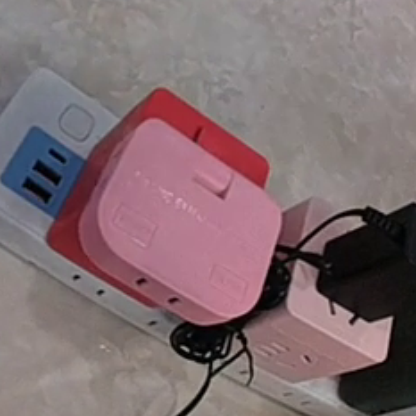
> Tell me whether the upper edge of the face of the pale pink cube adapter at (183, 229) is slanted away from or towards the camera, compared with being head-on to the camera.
Away from the camera
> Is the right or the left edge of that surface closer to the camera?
The left edge
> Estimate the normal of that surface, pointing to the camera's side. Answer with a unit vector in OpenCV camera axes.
(0.54, -0.31, -0.78)
